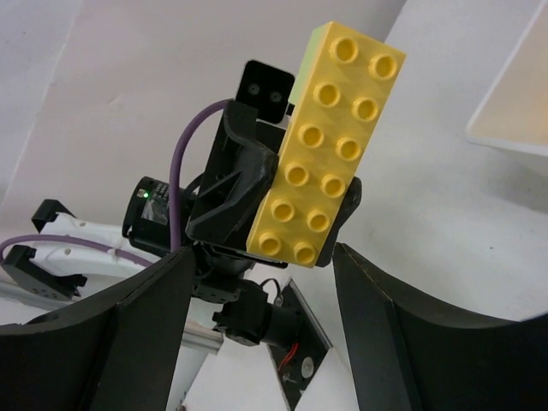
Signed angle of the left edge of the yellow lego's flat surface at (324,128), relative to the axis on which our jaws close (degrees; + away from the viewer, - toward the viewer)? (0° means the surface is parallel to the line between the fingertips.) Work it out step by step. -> Normal (right, down, forward): [0.06, 0.32, -0.95]
Line between the fingertips: [1.00, -0.01, -0.01]
Result: -4
